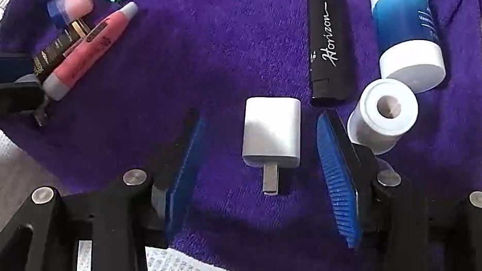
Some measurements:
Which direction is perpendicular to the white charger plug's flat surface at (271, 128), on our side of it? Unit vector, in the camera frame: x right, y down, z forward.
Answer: [-0.20, -0.29, -0.94]
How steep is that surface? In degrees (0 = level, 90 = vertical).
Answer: 5°
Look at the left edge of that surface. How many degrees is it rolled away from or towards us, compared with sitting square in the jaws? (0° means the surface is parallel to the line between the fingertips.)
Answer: away from us by 8°
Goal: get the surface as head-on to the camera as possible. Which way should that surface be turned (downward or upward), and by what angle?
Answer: turn it downward by 18°
